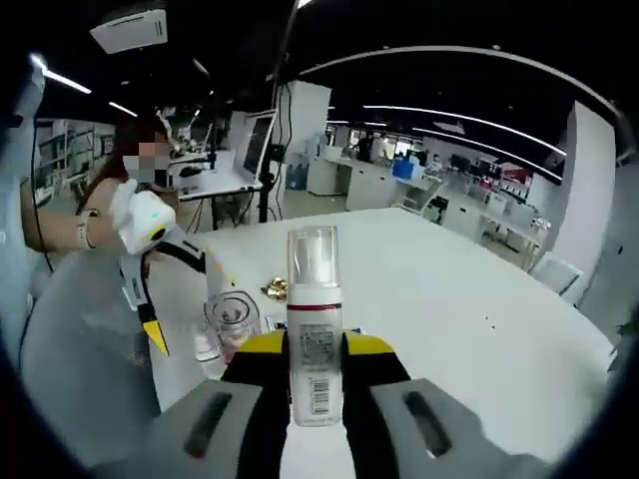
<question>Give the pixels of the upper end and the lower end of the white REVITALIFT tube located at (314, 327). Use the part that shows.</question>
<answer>(312, 227) and (317, 425)</answer>
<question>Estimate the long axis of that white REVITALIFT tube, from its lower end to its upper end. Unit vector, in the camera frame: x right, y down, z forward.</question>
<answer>x=-0.02, y=-1.00, z=0.08</answer>
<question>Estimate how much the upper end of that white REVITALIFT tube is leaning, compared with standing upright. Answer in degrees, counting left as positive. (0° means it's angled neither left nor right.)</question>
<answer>13</answer>
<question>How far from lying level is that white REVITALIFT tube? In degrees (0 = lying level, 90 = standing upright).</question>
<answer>58 deg.</answer>
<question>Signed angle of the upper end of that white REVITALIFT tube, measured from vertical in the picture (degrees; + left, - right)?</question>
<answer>1</answer>
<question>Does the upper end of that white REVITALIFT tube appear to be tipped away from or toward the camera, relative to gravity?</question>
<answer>Away from the camera.</answer>
